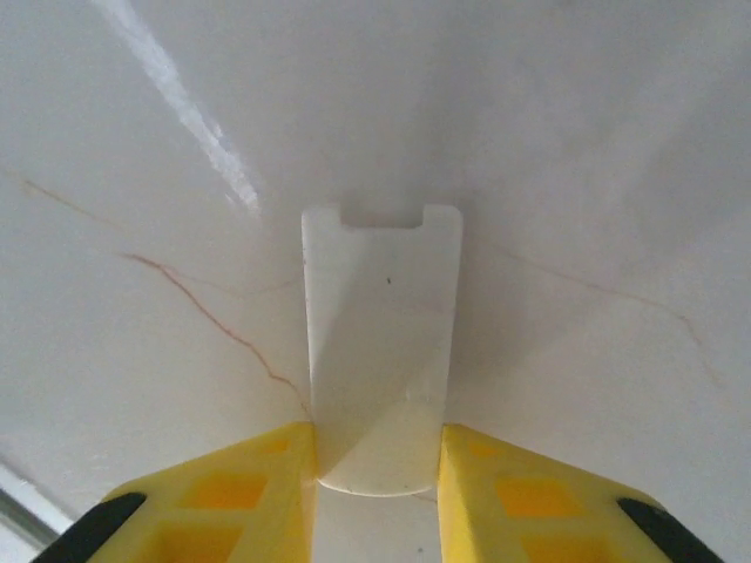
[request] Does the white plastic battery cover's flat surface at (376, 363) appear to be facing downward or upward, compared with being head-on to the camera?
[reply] downward
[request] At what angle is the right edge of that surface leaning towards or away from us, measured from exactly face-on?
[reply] 0 degrees
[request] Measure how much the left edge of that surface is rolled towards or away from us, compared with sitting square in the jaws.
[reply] 1 degree towards us
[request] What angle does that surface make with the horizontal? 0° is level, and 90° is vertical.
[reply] 4 degrees
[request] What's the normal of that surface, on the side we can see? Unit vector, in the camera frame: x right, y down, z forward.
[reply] (0.01, 0.35, -0.94)
